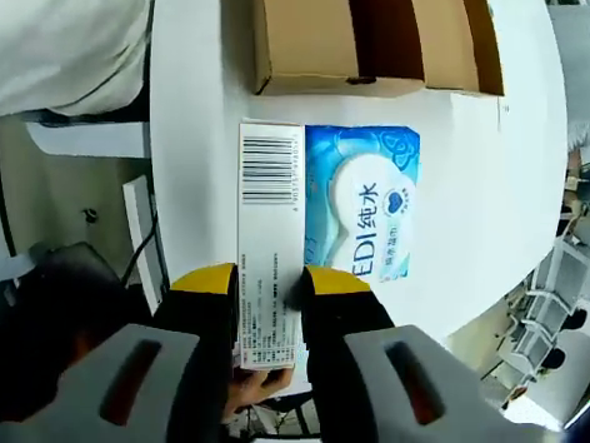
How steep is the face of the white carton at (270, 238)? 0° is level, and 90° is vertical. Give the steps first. Normal (right, down, forward): x=0.24, y=0.08, z=-0.97
Up: x=0.26, y=0.32, z=-0.91
Result: 15 degrees
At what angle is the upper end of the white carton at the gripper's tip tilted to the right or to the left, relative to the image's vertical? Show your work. Ends: upper (272, 122); lower (266, 369)
Result: to the right by 1 degree
